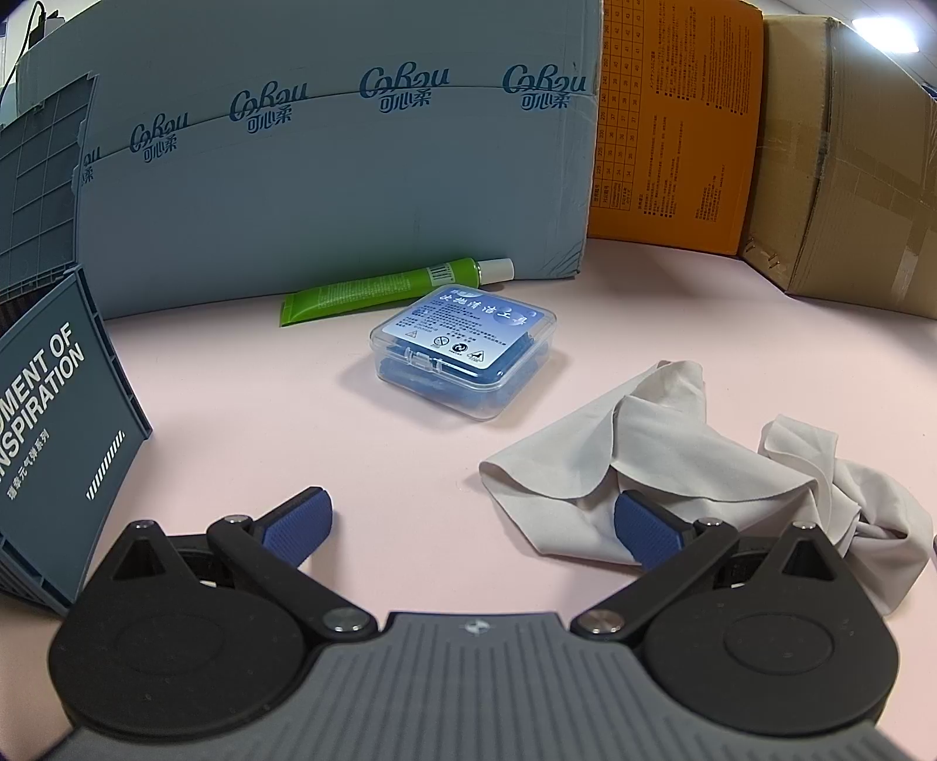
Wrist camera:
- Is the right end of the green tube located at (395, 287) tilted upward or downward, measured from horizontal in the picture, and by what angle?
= upward by 12 degrees
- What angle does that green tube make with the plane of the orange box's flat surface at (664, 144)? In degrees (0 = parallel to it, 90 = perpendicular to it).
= 18 degrees
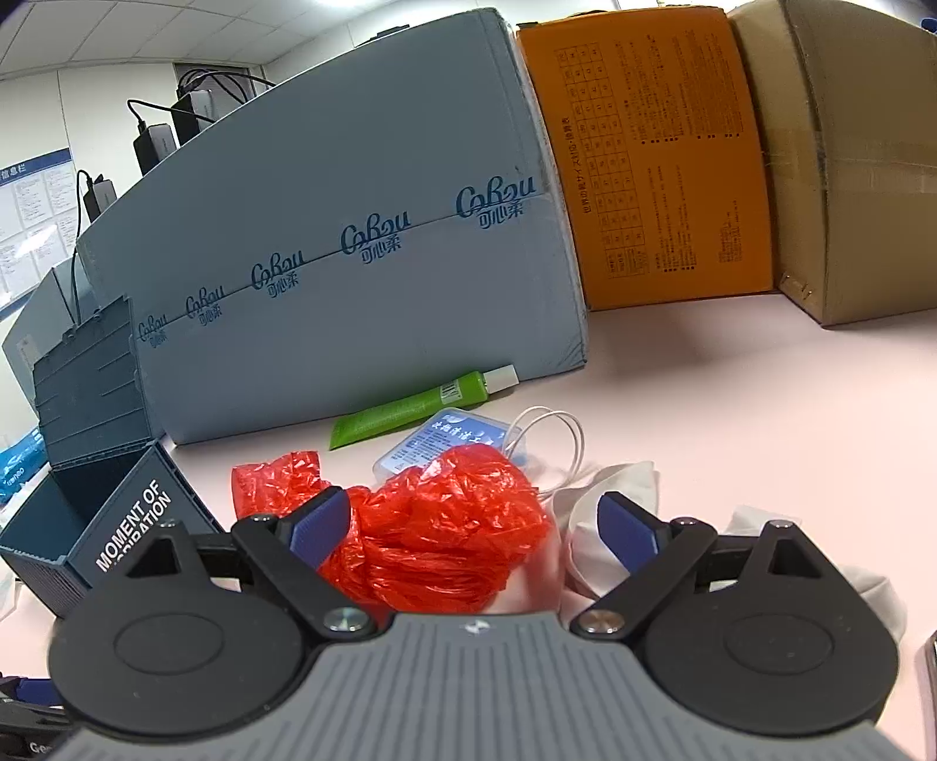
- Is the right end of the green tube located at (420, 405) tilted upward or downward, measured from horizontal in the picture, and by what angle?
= upward by 19 degrees
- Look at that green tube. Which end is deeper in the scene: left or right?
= the left end
